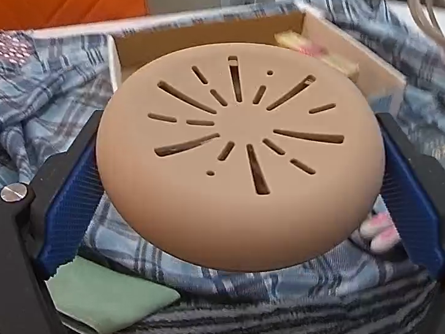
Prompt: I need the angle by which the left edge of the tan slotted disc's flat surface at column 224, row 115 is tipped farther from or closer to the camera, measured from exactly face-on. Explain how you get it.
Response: Normal (right, down, forward): (0.00, -0.62, -0.78)
Result: 0°

